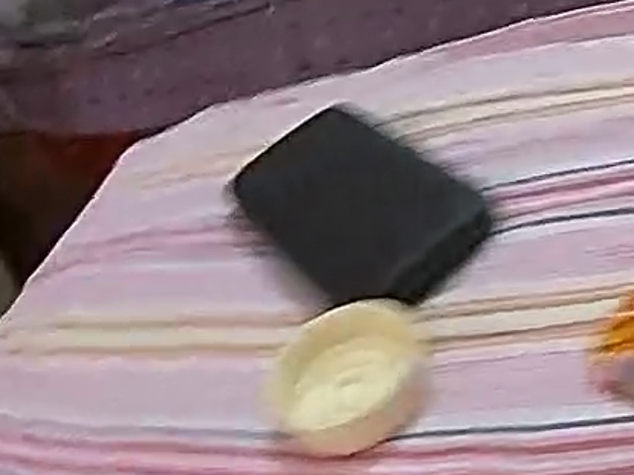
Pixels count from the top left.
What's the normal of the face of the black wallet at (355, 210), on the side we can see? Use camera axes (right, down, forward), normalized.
[-0.45, -0.70, -0.55]

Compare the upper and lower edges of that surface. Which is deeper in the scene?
Upper.

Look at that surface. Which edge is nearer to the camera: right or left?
Right.

